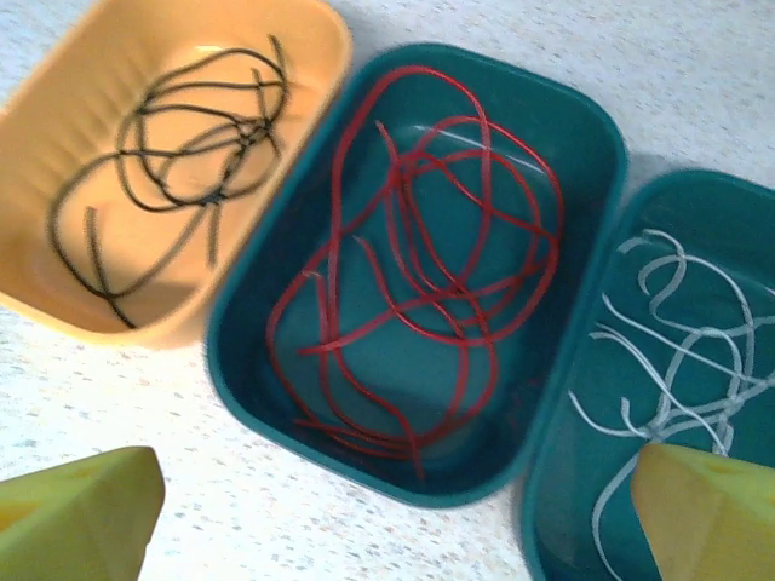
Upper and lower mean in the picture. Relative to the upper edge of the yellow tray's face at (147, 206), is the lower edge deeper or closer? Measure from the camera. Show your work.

Normal (right, down, forward): (0.03, -0.33, -0.94)
Result: Closer

